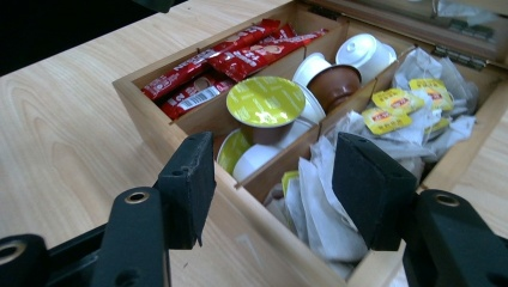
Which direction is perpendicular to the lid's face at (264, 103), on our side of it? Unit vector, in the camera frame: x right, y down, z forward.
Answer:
(-0.04, -0.65, -0.76)
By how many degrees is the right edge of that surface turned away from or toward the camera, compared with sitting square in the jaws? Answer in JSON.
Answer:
{"direction": "toward", "degrees": 3}
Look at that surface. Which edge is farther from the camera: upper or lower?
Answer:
Upper
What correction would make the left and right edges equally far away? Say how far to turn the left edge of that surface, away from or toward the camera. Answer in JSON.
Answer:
{"turn": "toward", "degrees": 1}
